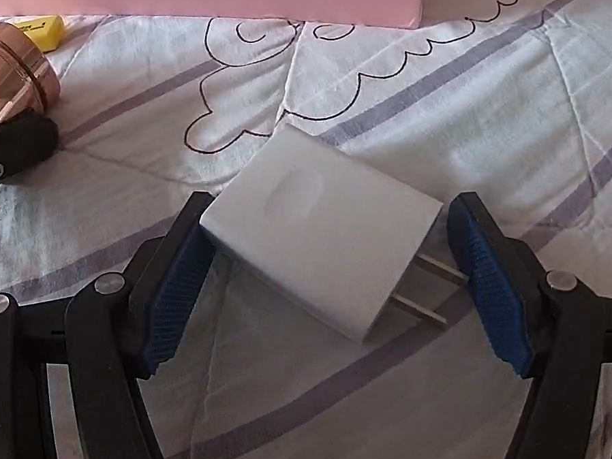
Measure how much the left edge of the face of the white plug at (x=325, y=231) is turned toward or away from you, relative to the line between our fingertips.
Away by 2°
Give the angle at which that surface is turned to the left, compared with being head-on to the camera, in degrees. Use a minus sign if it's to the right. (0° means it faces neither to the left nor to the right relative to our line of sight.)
3
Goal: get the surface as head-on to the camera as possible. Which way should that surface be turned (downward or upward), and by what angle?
Turn it down by 21°
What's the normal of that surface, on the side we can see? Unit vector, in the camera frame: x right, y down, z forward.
x=-0.09, y=-0.36, z=-0.93
